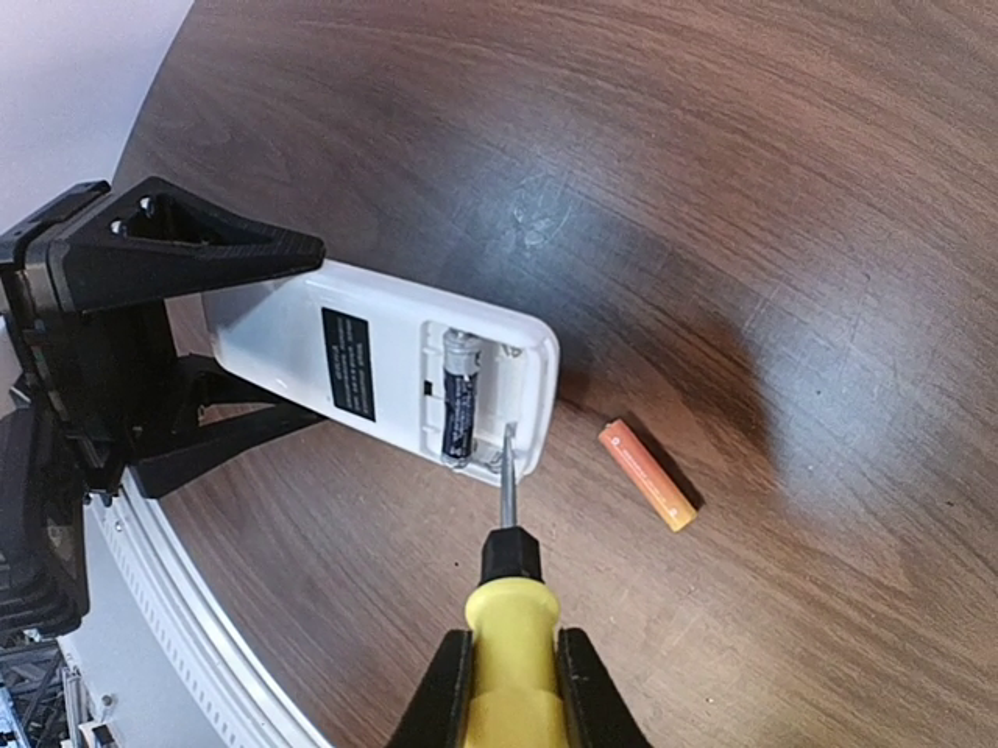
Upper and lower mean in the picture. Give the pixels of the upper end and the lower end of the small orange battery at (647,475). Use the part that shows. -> (606,426) and (687,523)
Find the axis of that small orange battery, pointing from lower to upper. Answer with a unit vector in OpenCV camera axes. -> x=-0.59, y=-0.73, z=0.35
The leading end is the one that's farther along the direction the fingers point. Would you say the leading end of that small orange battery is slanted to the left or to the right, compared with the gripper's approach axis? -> to the left
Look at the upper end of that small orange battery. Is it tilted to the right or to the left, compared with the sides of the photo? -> to the left
